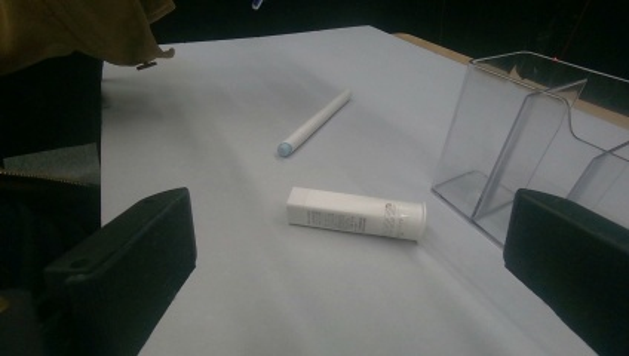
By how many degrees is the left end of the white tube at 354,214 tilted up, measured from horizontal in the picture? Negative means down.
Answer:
8
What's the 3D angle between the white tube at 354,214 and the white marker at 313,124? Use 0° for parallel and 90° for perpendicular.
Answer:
76 deg
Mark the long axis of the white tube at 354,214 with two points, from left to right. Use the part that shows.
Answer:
286,205 and 425,224
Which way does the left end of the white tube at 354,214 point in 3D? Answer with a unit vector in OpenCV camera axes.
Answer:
[-0.98, -0.11, 0.19]
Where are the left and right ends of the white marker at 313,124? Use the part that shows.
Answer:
278,155 and 350,92
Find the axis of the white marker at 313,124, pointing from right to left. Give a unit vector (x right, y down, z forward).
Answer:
[-0.46, 0.53, -0.72]
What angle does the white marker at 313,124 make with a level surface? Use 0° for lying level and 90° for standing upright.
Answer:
1 deg
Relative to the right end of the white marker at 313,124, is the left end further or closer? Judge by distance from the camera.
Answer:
closer
